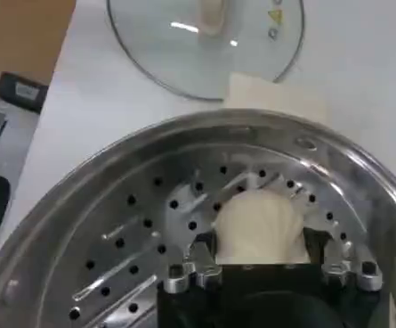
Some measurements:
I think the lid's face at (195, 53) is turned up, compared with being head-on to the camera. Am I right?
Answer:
Yes.
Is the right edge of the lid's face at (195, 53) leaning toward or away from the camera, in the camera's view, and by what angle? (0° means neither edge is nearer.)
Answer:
Away by 1°.
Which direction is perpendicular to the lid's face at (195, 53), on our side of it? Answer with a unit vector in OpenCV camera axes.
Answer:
x=0.02, y=-0.13, z=-0.99
